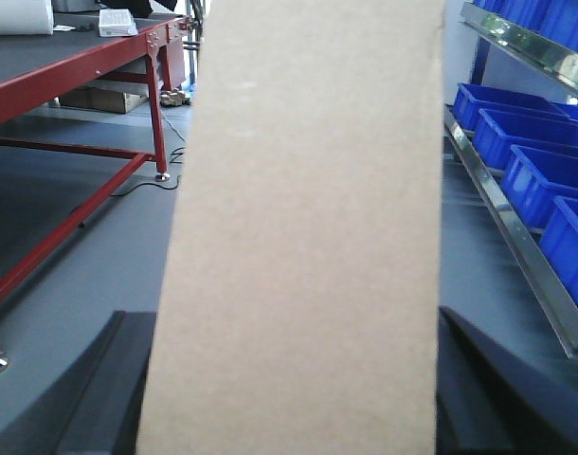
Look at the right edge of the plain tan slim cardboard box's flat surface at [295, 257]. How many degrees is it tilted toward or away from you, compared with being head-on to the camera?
0 degrees
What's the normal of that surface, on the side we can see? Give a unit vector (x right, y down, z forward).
x=-0.01, y=-0.14, z=-0.99
